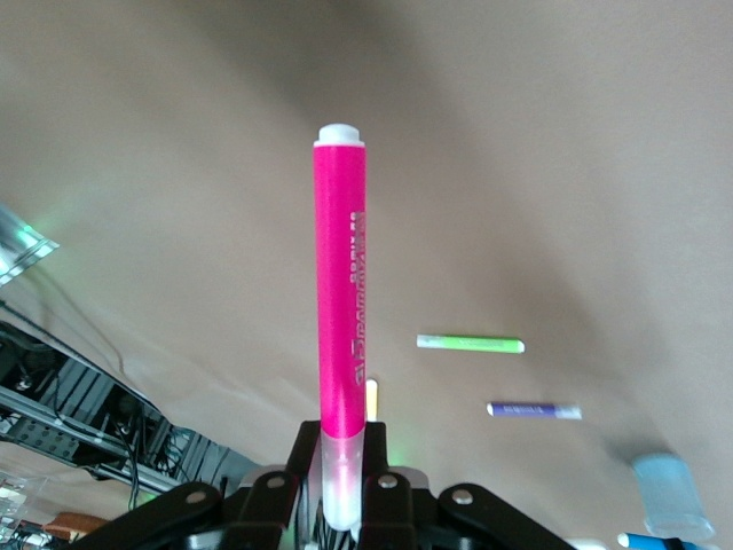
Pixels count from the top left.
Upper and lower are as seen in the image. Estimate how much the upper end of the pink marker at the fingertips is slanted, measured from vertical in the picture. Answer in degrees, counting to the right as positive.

0

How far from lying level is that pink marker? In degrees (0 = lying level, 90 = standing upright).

32 degrees

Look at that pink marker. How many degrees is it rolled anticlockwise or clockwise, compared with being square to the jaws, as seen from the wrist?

2 degrees clockwise

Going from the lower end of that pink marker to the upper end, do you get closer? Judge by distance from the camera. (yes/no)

Yes

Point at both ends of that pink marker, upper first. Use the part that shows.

(341, 124) and (343, 530)

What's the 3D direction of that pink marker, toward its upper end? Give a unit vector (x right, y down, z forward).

x=0.01, y=-0.96, z=-0.27

